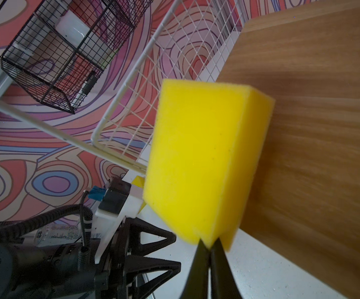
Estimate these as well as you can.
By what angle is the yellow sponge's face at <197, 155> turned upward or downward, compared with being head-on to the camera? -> 1 deg up
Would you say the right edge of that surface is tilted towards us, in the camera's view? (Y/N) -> Y
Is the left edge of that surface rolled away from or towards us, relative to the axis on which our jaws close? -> Away
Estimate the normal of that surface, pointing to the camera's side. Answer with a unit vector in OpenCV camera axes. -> [-0.69, -0.04, -0.72]
